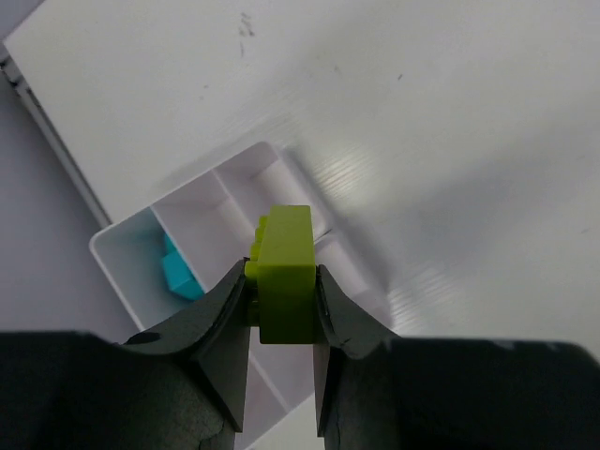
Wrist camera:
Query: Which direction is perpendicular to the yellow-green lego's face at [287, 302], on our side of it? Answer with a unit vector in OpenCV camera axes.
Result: x=0.03, y=0.25, z=-0.97
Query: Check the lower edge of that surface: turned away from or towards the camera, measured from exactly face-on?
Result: away
